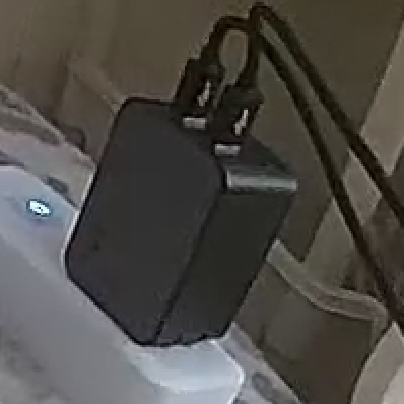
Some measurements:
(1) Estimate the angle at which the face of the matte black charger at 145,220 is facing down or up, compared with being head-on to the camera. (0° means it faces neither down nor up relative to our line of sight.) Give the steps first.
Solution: Normal (right, down, forward): x=-0.57, y=0.06, z=-0.82
Result: Down by 6°
